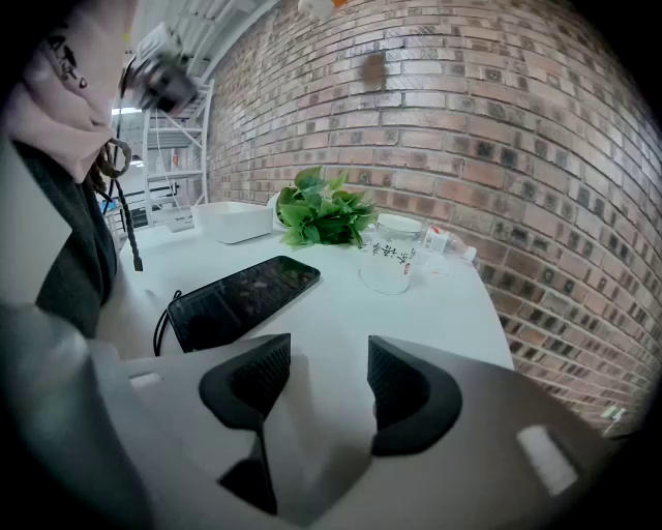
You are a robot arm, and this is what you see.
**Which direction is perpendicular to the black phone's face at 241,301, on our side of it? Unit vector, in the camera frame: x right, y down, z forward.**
[0.11, -0.85, -0.52]

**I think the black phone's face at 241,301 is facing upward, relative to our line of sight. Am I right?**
Yes

